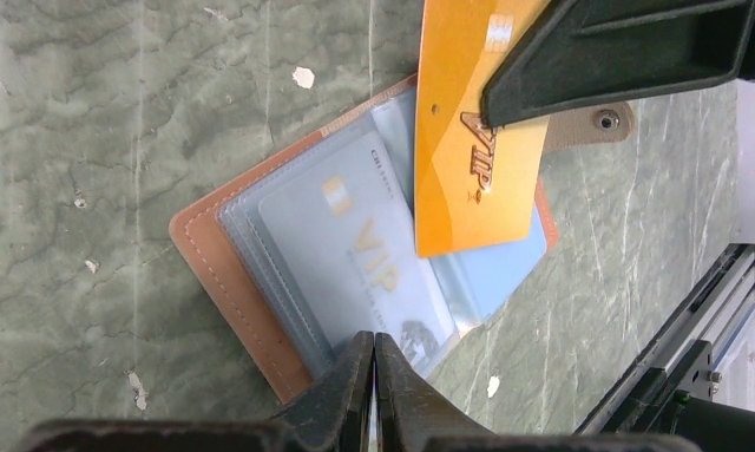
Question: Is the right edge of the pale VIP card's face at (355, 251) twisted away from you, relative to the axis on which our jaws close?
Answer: Yes.

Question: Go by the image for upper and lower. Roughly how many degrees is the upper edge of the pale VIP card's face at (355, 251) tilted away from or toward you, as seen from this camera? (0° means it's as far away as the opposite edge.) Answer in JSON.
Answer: {"direction": "none", "degrees": 0}

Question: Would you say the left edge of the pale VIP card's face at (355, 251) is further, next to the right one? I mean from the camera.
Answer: No.

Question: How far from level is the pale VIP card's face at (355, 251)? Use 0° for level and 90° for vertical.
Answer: 3°.

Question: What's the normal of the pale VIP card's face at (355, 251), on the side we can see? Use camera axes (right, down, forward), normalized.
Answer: x=0.67, y=-0.04, z=-0.75

